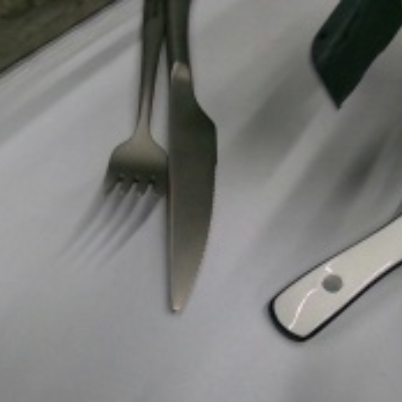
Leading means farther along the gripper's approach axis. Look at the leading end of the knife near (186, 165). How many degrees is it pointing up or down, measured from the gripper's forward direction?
up by 37°
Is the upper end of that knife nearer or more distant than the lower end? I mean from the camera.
more distant
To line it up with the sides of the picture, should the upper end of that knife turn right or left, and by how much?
turn it right by 2°
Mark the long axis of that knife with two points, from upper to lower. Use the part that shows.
(180, 0) and (191, 310)
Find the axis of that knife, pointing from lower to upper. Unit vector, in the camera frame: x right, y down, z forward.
(-0.05, -0.73, 0.68)
